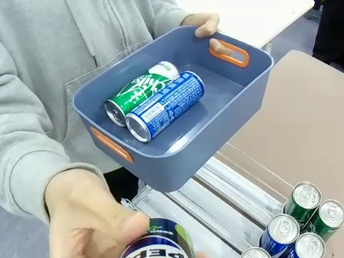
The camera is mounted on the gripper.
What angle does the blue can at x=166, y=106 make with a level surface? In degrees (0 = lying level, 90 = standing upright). 4 deg
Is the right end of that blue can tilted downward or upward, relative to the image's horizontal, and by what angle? Upward by 39 deg
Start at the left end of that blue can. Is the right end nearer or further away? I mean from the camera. Further away
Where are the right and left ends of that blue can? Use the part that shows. x=200, y=79 and x=132, y=134
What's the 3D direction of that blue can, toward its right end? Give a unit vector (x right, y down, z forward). [0.65, -0.58, 0.50]
